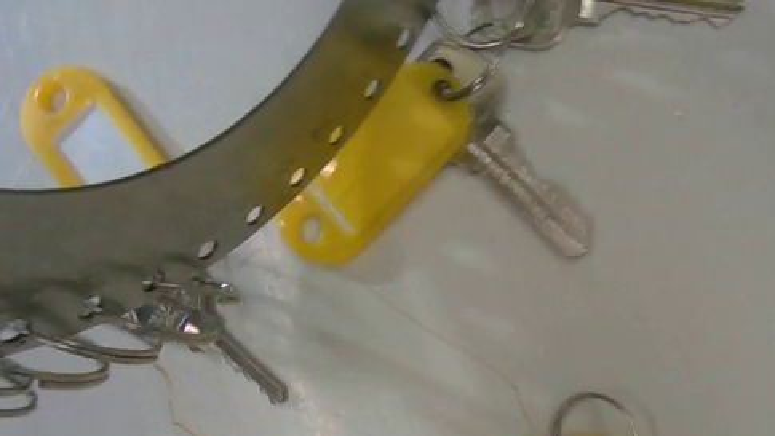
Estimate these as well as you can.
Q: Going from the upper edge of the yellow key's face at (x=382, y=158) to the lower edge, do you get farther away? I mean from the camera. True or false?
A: False
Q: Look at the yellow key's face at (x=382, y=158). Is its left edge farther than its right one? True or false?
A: True
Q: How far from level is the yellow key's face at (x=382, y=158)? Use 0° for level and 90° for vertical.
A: 5 degrees
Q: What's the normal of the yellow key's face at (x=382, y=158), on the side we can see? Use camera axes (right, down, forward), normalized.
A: [-0.29, -0.14, -0.95]
